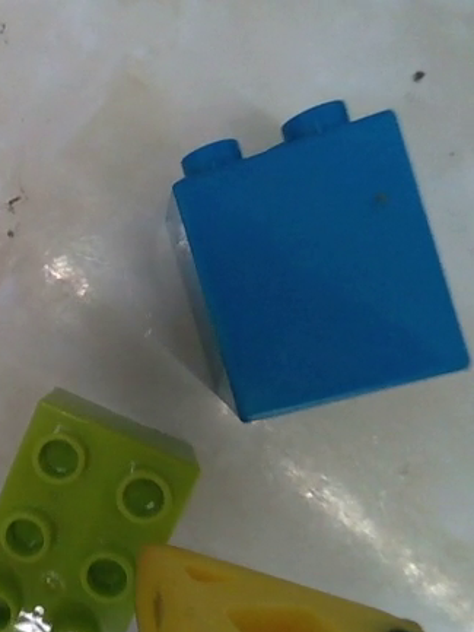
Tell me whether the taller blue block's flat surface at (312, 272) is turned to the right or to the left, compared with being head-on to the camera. to the right
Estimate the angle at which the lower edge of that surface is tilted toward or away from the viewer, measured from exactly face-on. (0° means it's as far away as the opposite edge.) toward the viewer by 5°
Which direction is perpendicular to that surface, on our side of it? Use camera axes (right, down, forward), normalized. x=0.13, y=-0.01, z=-0.99
